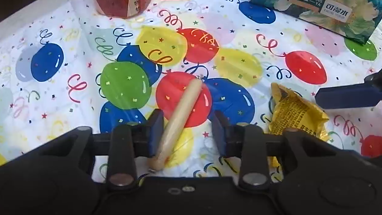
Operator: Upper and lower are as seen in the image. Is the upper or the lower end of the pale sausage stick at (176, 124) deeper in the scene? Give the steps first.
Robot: Ends: upper (198, 78); lower (153, 170)
Axis, lower to upper (right, down, forward): x=0.36, y=-0.78, z=0.51
Result: Upper.
